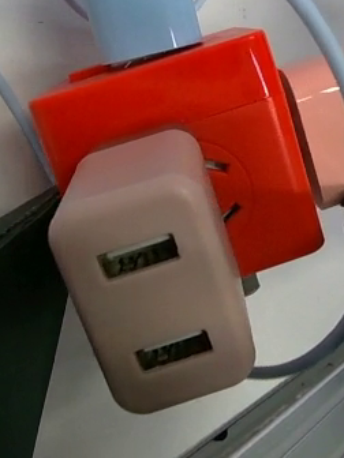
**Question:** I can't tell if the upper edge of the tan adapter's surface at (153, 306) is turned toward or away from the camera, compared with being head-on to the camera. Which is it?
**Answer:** toward the camera

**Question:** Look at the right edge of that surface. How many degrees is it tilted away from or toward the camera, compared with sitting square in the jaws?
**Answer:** away from the camera by 7 degrees

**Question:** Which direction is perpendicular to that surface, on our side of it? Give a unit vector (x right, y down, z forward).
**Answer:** [-0.01, 0.44, -0.90]

